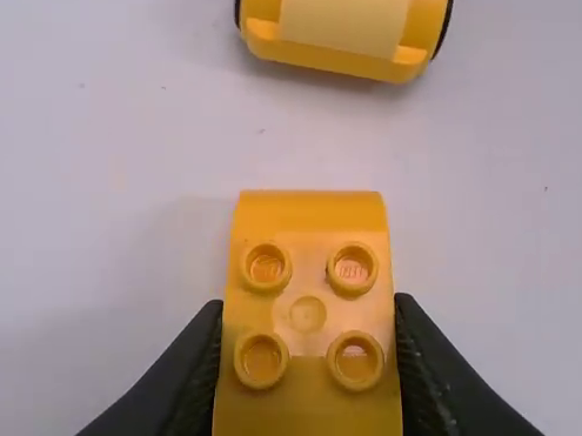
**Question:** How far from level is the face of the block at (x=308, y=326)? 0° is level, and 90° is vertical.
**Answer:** 5 deg.

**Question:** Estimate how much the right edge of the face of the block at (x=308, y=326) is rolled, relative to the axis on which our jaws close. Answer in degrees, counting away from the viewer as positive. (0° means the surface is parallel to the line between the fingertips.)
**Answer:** 1

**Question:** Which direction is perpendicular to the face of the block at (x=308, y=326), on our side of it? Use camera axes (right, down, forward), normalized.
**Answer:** x=-0.01, y=-0.32, z=-0.95

